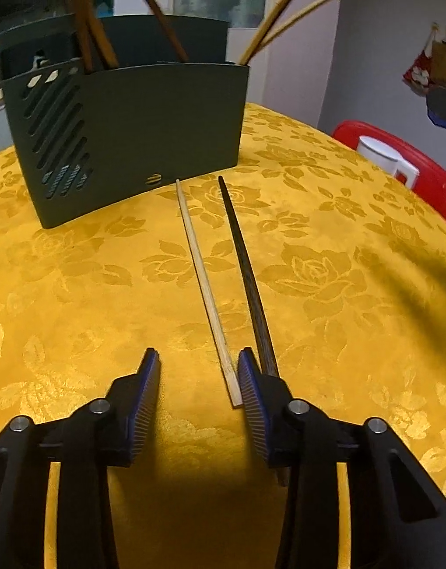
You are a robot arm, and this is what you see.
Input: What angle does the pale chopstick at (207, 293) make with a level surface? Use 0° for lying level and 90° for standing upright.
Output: 1°
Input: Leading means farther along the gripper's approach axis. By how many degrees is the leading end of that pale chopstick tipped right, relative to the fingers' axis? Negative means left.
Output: -13
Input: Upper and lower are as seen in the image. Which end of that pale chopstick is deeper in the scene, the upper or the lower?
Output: The upper end
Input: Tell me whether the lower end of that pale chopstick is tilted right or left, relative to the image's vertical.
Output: Right
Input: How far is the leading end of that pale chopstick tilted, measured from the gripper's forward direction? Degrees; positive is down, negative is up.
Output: -36
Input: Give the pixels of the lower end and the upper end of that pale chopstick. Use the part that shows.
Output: (237, 406) and (175, 180)
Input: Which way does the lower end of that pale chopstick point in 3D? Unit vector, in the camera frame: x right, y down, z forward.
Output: [0.25, 0.75, -0.61]
